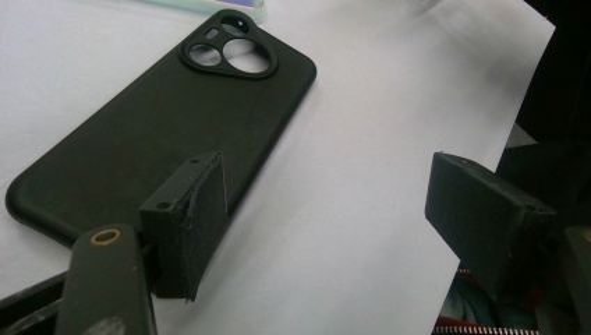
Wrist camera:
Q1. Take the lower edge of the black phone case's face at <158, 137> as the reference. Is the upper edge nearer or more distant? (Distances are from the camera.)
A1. More distant.

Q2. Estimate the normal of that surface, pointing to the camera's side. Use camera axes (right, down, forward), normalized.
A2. (0.32, -0.46, -0.83)

